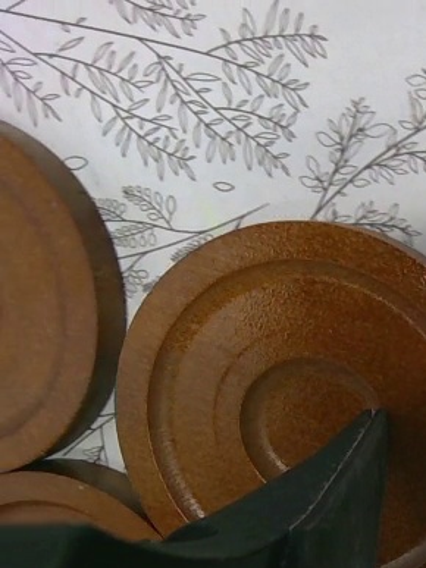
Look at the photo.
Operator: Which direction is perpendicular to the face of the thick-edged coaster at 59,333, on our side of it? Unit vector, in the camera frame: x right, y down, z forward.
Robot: x=-0.61, y=0.04, z=-0.79
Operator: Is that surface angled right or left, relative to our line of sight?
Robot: left
